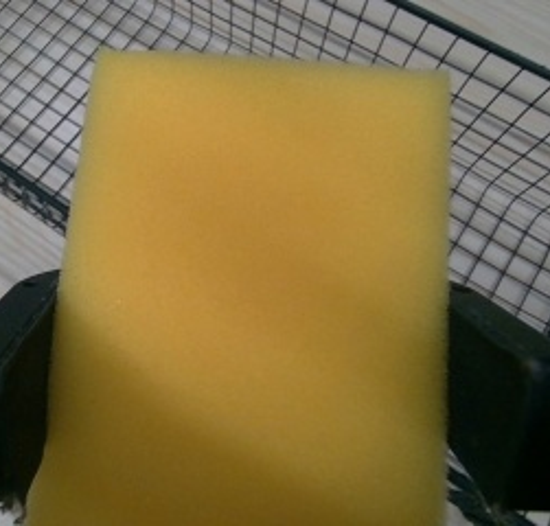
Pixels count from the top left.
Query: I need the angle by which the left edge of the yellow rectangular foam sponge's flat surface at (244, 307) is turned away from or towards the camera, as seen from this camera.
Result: towards by 4°
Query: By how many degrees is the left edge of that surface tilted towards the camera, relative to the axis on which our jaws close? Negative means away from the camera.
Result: -3
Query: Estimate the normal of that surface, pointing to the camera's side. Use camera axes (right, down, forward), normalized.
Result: [0.14, -0.11, -0.98]
